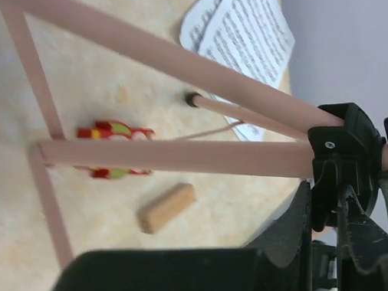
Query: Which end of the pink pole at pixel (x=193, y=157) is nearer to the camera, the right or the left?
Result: Right.
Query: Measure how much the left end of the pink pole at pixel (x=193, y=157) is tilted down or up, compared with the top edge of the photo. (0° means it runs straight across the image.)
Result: 2 degrees up.
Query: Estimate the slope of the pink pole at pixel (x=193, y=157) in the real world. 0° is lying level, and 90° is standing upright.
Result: 89 degrees.
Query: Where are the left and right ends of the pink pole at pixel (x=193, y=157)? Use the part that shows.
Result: (x=38, y=152) and (x=313, y=161)
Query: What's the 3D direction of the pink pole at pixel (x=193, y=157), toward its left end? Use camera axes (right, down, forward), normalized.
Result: x=-0.77, y=-0.01, z=0.64
